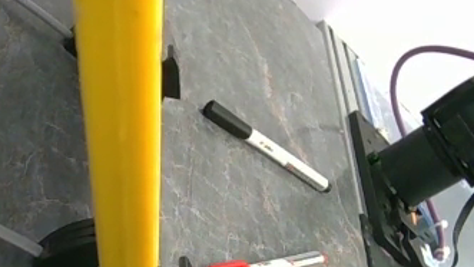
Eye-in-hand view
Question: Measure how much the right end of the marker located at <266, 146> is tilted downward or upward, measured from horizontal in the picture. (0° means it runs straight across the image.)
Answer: 34° downward

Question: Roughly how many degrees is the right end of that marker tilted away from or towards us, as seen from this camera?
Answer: 43° away from us

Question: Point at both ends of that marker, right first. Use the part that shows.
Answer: <330, 188> and <204, 105>

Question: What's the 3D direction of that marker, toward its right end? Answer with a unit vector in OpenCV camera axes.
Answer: (0.65, 0.43, 0.63)

